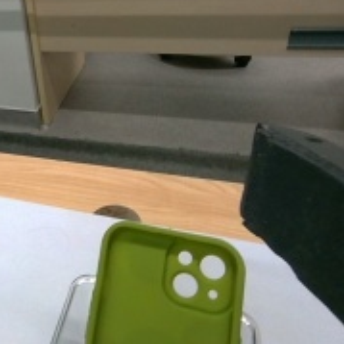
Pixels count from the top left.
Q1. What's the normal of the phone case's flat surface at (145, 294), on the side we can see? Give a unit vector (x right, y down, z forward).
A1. [0.02, -0.21, -0.98]

